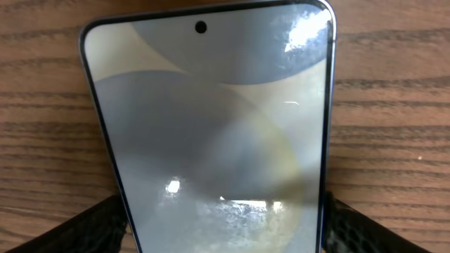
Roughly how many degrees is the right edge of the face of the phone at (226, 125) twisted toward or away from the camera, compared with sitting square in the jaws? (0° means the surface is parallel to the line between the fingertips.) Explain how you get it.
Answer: Normal (right, down, forward): x=-0.04, y=0.35, z=-0.94
Line between the fingertips: x=1.00, y=0.01, z=0.00
Result: 2 degrees toward the camera
